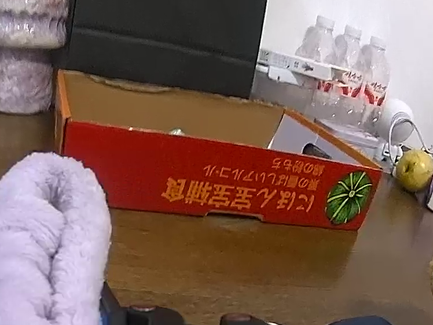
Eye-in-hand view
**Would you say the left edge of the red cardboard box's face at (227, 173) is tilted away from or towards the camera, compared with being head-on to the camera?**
towards

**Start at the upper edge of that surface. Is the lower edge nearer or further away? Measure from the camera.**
further away

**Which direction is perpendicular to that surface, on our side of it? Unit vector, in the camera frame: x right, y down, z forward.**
x=0.33, y=0.41, z=-0.85

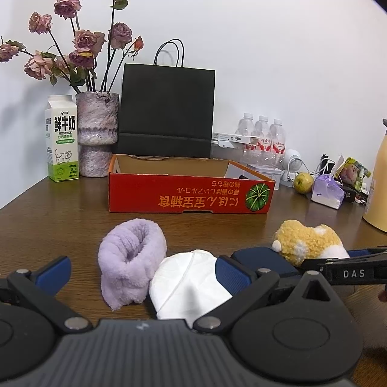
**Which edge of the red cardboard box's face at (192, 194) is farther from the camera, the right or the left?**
right

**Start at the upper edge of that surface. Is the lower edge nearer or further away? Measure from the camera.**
further away

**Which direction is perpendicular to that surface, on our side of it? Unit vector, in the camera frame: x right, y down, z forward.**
x=0.28, y=0.36, z=-0.89

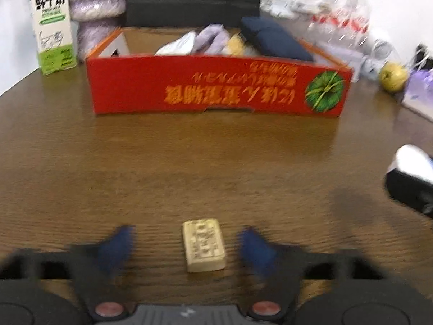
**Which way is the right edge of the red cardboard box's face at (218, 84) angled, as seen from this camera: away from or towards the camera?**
away

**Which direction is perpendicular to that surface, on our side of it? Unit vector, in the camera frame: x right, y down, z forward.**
x=0.15, y=0.64, z=-0.76

